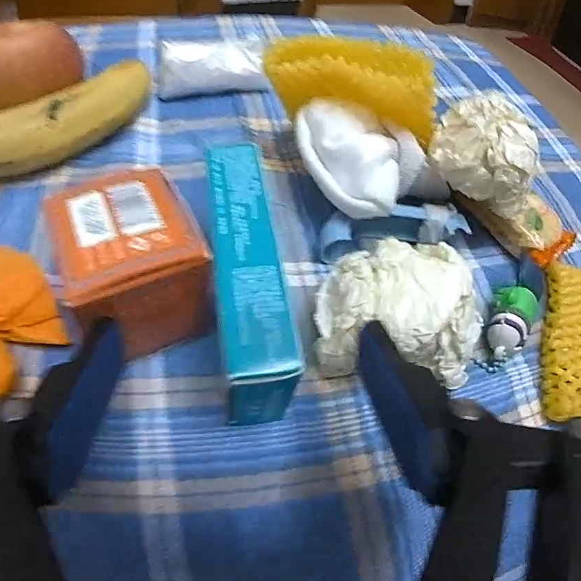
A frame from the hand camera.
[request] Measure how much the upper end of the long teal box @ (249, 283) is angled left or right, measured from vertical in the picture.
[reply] 8 deg left
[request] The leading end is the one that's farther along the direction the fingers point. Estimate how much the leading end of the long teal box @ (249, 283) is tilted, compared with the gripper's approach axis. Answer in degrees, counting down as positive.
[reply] -35
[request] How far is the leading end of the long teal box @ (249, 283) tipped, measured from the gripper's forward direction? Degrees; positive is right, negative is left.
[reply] -8
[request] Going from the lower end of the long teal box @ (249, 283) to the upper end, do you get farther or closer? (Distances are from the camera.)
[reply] farther
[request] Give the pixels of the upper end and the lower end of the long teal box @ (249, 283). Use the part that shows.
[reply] (228, 145) and (270, 421)
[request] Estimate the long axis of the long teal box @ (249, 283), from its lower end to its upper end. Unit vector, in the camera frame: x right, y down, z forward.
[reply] (-0.18, -0.86, 0.48)
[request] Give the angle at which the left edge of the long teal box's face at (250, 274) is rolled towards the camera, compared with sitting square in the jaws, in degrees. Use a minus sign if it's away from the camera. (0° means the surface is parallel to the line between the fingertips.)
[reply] -1
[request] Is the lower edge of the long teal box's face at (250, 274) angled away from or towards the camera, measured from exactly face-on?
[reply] towards the camera
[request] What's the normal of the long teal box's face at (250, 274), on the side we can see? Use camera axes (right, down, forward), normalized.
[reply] (0.10, -0.51, -0.85)
